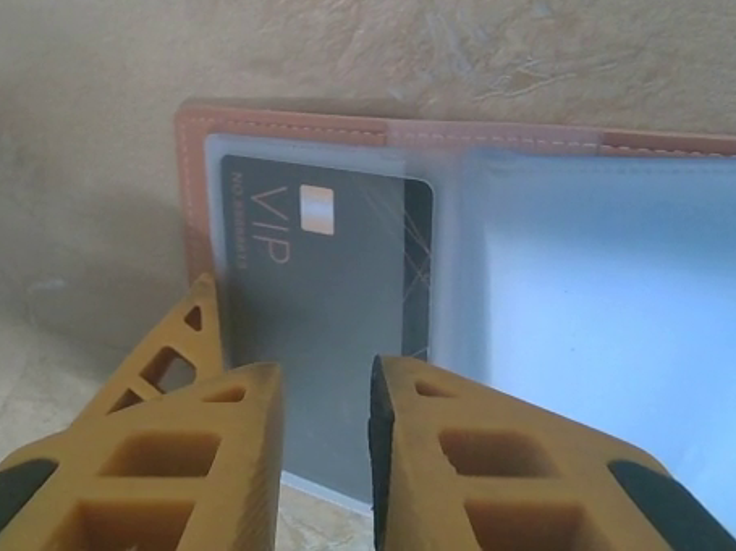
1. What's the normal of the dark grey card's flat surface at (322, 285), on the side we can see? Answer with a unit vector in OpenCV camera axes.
(-0.38, 0.41, -0.83)
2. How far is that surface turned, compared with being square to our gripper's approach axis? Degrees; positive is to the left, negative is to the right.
25
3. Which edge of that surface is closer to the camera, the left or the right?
right
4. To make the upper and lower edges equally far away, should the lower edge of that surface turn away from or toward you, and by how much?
turn it 28° toward me
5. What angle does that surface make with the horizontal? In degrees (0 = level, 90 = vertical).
2°
